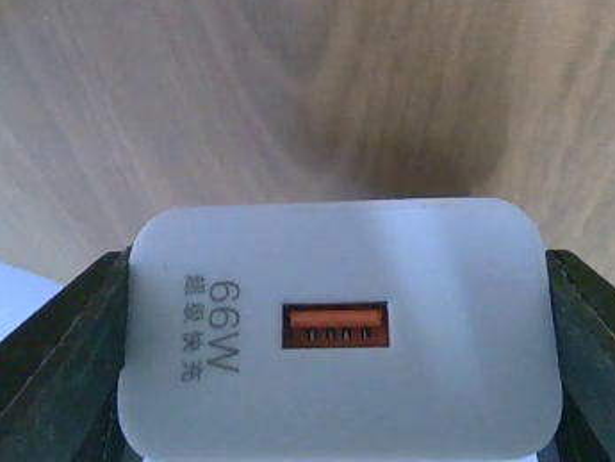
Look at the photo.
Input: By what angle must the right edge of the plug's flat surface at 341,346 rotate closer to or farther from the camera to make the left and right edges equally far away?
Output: turn it farther from the camera by 4°
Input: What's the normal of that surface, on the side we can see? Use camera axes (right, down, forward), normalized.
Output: [-0.11, -0.10, -0.99]
